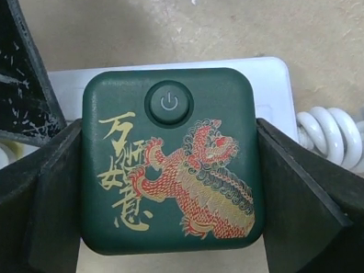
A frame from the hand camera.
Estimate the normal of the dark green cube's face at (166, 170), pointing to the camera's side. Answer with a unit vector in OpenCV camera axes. (0.02, -0.16, -0.99)
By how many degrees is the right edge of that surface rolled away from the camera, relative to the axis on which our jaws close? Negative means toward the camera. 0
